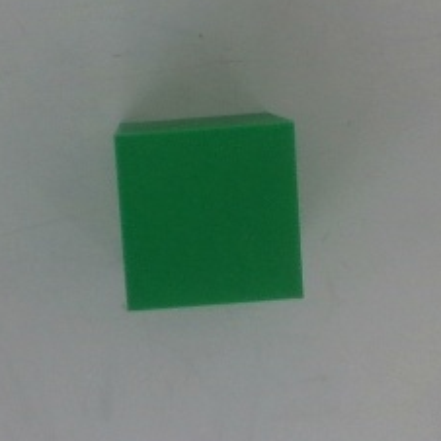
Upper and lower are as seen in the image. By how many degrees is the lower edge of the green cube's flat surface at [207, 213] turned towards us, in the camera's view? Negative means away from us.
-6
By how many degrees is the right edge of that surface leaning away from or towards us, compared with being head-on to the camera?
away by 5 degrees
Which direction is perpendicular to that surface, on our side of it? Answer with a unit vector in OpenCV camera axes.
(0.11, 0.12, -0.99)
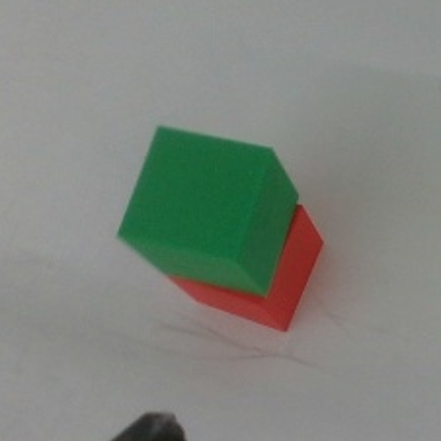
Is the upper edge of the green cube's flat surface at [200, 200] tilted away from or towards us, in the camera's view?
away
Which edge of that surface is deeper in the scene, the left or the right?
left
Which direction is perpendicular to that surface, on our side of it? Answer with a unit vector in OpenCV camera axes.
(-0.29, -0.30, -0.91)
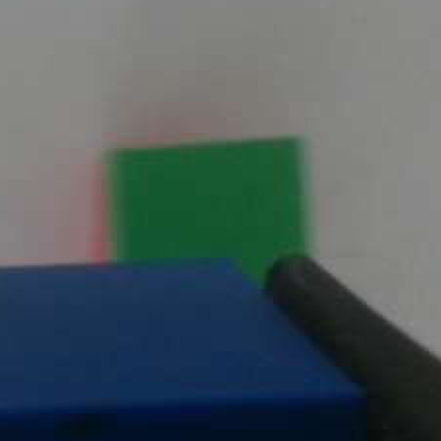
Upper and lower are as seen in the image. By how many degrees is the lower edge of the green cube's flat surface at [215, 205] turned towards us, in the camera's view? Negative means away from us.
3
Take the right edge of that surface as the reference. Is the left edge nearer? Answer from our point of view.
yes
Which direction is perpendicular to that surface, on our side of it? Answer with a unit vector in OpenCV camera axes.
(0.29, -0.04, -0.95)
